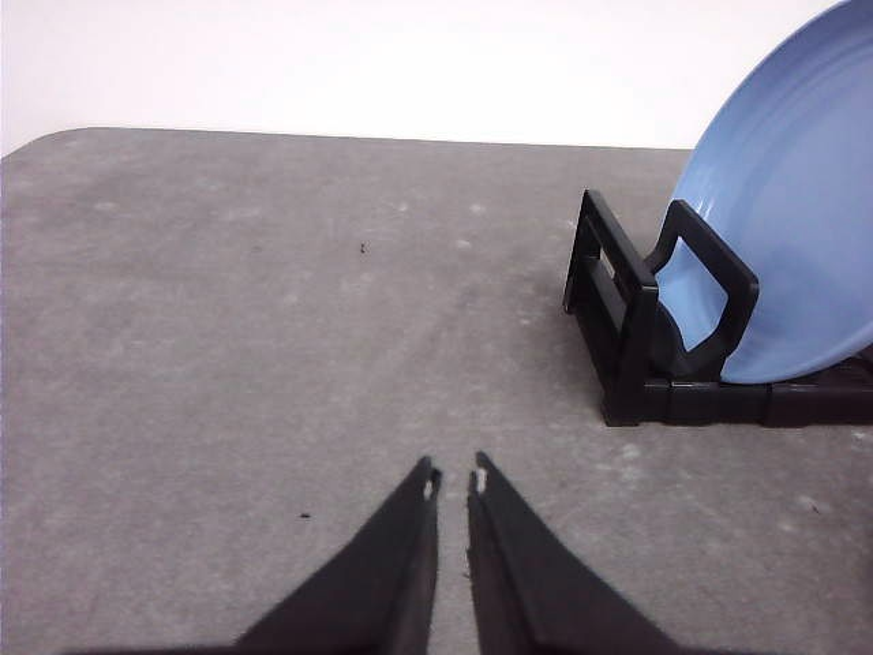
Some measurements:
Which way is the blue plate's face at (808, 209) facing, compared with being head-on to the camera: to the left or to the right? left
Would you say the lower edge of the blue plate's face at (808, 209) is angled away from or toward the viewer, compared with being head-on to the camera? toward
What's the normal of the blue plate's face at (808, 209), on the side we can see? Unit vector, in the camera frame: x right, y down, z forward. [-0.92, -0.30, -0.25]
